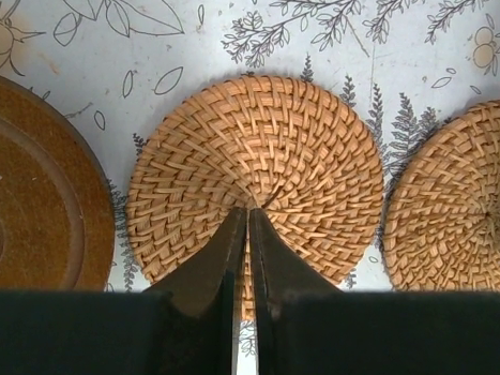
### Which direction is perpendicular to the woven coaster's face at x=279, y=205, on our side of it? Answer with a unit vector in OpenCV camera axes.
[0.23, 0.33, -0.92]

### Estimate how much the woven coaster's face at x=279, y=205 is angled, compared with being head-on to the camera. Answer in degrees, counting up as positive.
-23

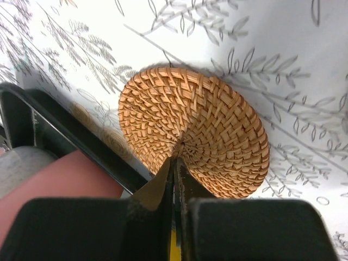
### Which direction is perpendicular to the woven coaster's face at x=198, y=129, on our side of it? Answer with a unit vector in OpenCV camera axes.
[-0.48, 0.56, -0.68]

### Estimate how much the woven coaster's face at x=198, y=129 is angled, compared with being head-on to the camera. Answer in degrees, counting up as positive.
-37

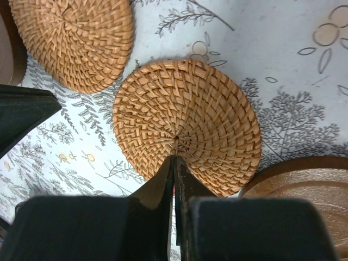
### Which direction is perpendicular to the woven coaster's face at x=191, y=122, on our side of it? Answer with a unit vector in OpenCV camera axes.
[-0.38, 0.42, -0.82]

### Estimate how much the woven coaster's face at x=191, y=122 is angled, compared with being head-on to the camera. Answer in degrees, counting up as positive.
-24

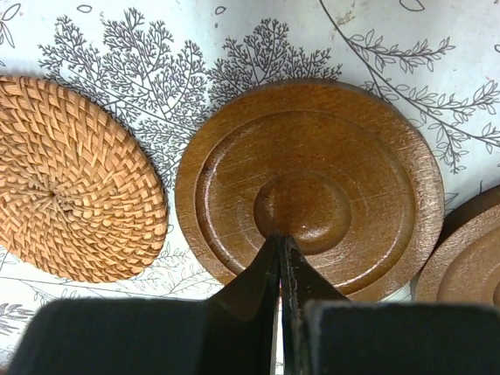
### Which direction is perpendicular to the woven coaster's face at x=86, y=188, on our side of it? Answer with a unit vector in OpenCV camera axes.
[-0.21, 0.46, -0.86]

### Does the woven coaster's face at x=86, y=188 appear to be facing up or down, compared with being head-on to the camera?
down

